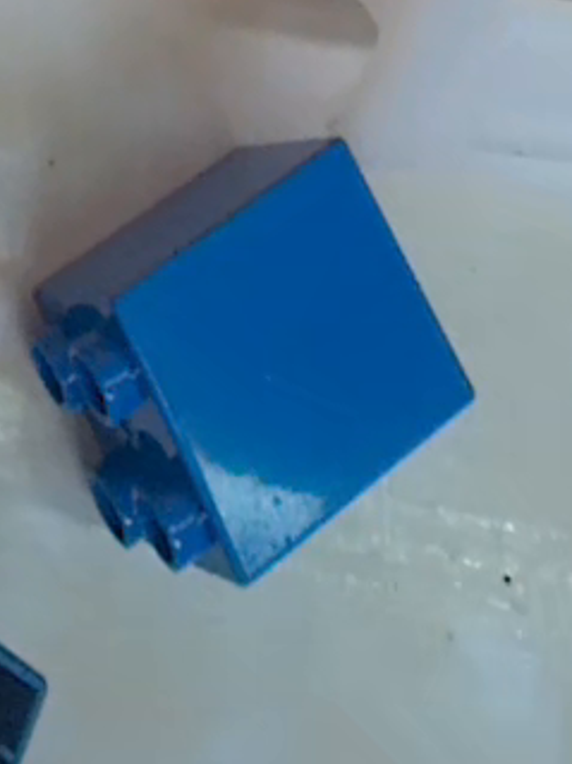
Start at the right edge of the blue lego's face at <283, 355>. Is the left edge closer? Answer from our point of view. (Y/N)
Y
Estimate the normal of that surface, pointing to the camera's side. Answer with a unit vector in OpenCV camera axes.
[0.43, 0.04, -0.90]
